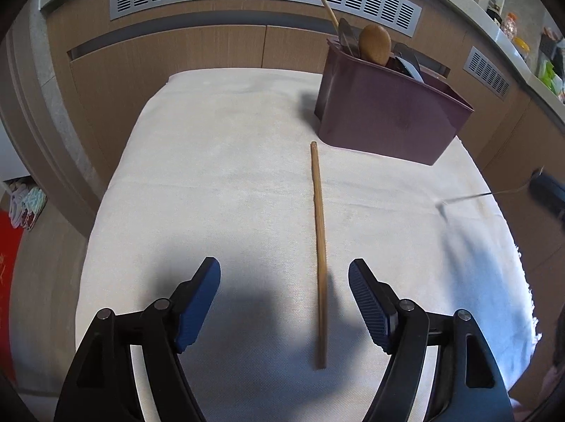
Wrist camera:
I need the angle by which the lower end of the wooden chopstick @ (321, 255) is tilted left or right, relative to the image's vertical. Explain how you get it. Ends: lower (322, 368); upper (313, 141)
Result: 2 deg right
